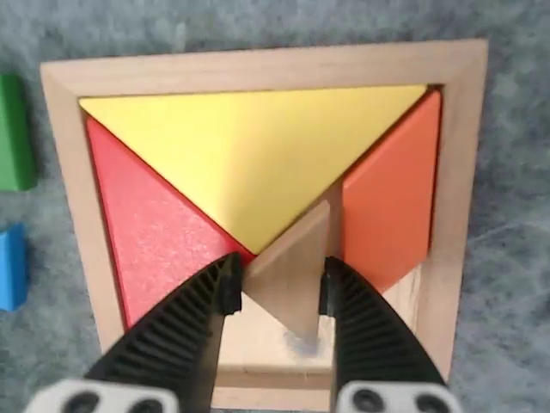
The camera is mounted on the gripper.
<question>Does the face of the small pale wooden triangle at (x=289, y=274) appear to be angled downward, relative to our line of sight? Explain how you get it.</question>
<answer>Normal (right, down, forward): [-0.04, 0.27, -0.96]
Result: yes</answer>
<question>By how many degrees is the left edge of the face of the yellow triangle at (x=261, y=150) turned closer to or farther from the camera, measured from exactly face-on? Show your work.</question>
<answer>Normal (right, down, forward): [-0.10, 0.38, -0.92]
Result: farther by 8 deg</answer>
